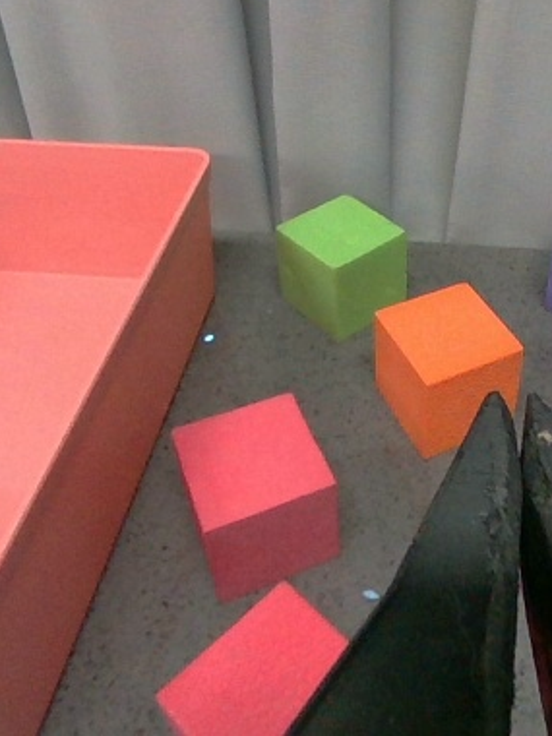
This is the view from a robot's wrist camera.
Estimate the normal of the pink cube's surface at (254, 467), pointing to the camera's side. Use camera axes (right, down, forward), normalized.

(-0.10, -0.71, -0.70)

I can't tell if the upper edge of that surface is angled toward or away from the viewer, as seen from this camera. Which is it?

away

